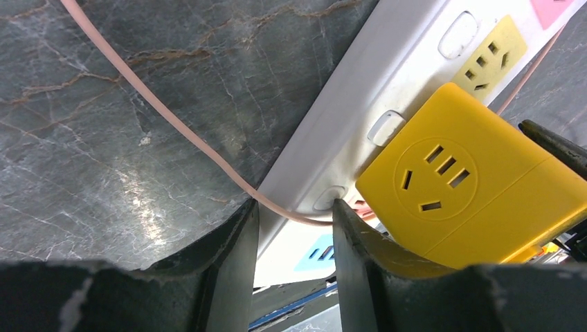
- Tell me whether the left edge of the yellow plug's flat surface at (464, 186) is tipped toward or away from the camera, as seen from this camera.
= away
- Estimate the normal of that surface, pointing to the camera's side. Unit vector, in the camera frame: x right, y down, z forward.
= (-0.72, -0.11, -0.69)
